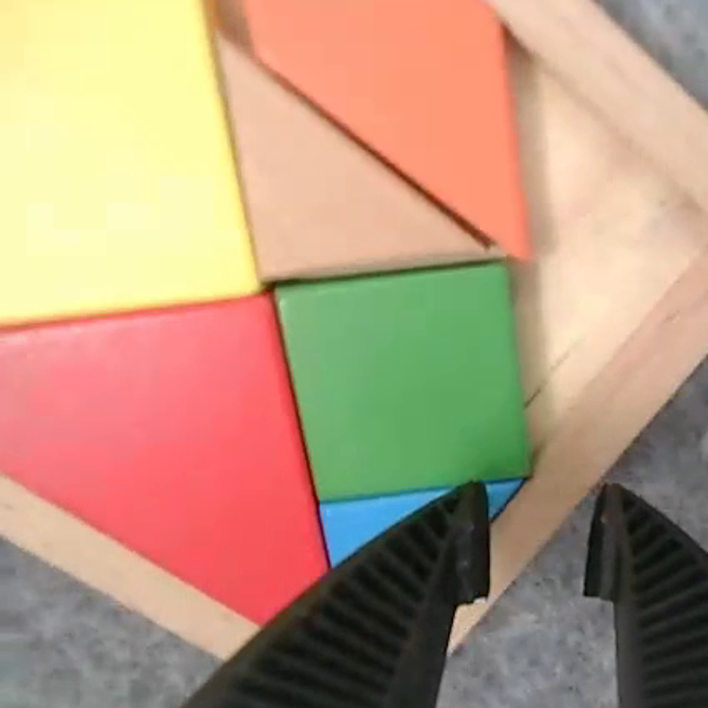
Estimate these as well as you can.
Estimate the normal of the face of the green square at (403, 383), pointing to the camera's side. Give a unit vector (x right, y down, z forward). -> (-0.16, 0.23, -0.96)
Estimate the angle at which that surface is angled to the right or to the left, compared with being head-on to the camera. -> 6 degrees left.
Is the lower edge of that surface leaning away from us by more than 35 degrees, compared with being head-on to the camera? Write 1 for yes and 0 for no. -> 0
